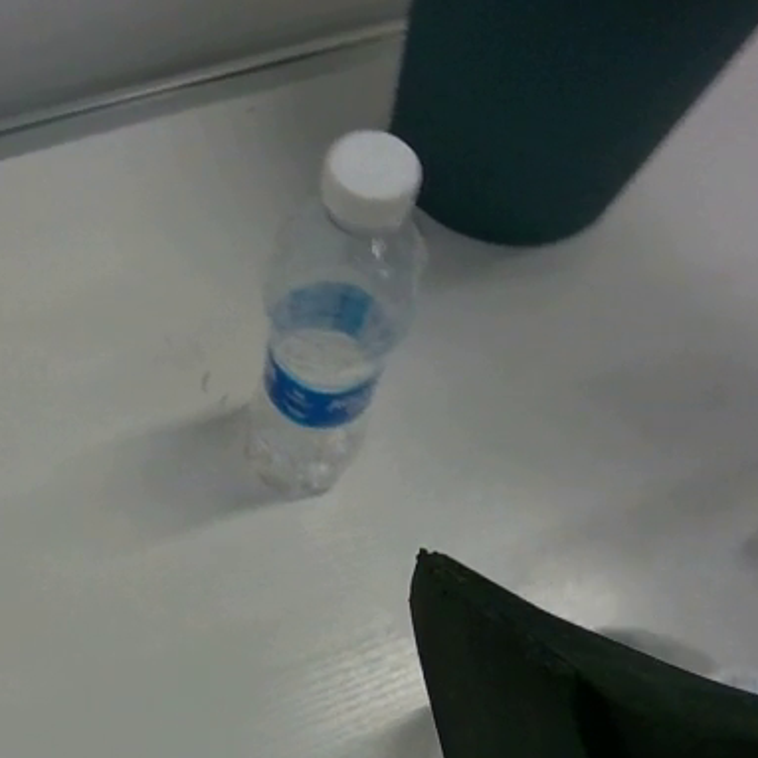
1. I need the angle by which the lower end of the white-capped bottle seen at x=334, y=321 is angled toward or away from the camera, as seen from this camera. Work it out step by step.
Ends: lower x=290, y=494; upper x=383, y=132
Axis, upper to lower (right, down, forward): [-0.20, 0.57, 0.80]
Result: Away from the camera by 53°
